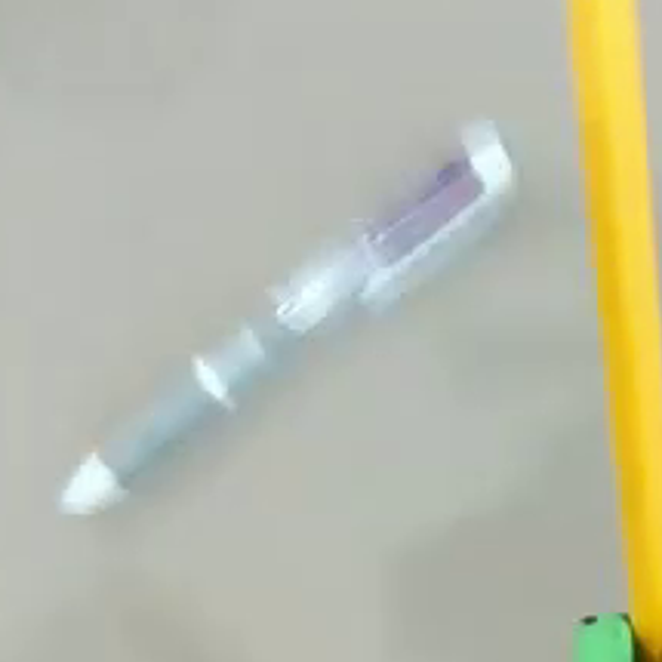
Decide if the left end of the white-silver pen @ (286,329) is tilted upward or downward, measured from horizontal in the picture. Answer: down
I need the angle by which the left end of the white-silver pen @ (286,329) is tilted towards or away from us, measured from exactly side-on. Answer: away by 7 degrees
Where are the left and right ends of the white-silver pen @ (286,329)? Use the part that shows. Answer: (61,508) and (518,160)
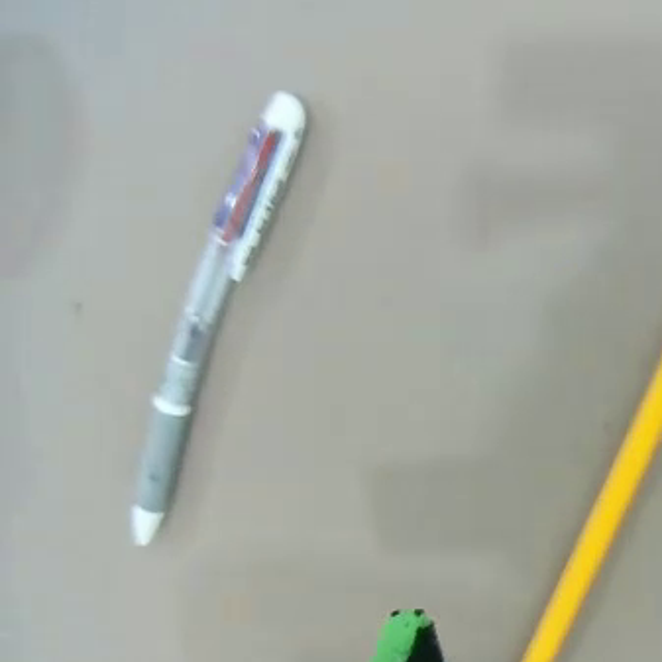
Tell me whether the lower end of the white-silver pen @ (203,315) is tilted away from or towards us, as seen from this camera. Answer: away
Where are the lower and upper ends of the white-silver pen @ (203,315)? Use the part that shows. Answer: (140,545) and (296,97)
